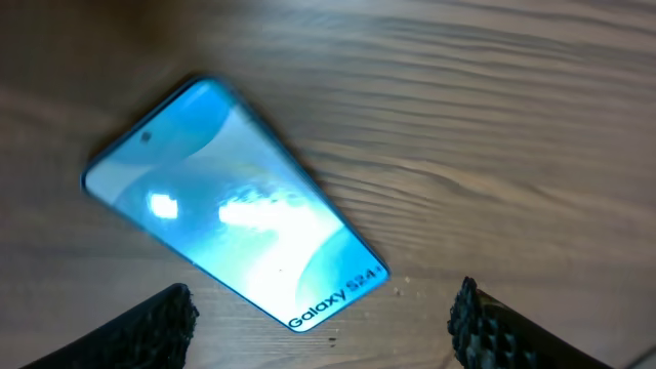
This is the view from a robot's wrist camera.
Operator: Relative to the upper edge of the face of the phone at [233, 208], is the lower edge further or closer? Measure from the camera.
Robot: further
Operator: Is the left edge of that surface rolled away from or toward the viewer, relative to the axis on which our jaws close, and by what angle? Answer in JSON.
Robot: {"direction": "toward", "degrees": 13}
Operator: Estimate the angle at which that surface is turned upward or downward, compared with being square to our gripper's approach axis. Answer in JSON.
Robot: {"direction": "down", "degrees": 4}
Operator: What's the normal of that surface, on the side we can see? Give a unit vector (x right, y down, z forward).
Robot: x=0.22, y=0.49, z=-0.84
